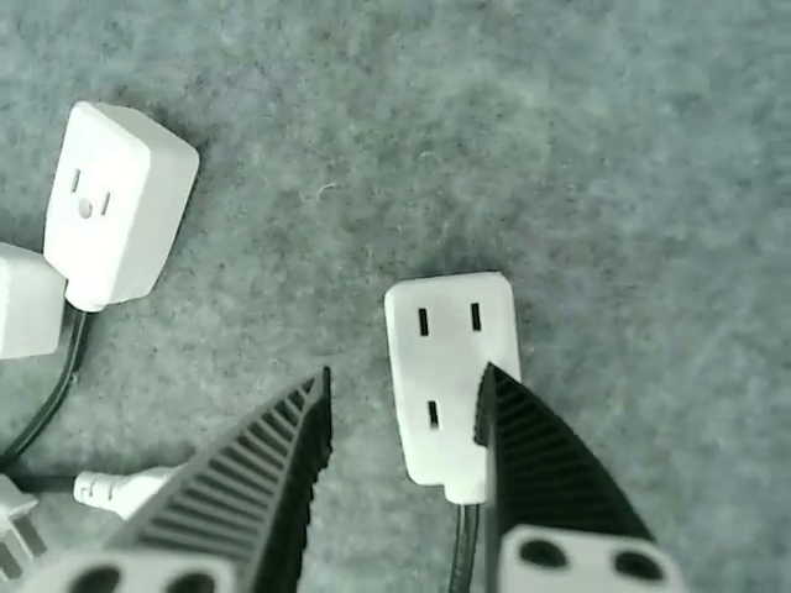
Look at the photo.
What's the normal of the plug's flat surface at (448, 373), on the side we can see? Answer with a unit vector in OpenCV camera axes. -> (-0.24, 0.05, -0.97)
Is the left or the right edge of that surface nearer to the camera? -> Right
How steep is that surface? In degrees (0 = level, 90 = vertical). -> 1 deg
